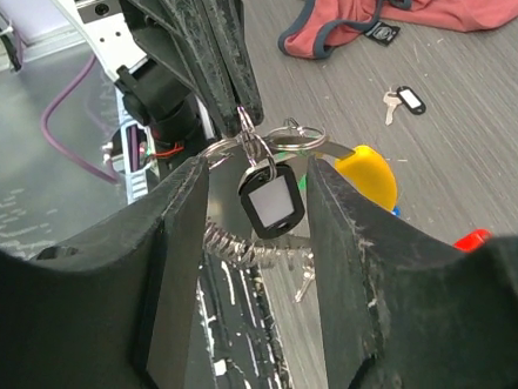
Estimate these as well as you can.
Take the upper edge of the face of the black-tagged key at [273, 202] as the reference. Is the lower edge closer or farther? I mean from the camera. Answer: farther
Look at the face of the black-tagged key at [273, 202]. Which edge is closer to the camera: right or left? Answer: the left edge
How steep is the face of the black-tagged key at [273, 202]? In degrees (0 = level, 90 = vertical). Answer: 49 deg
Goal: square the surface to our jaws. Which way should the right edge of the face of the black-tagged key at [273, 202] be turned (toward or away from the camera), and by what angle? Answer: turn it 8 deg toward the camera
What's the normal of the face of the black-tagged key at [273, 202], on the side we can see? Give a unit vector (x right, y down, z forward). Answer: [0.13, 0.33, -0.94]
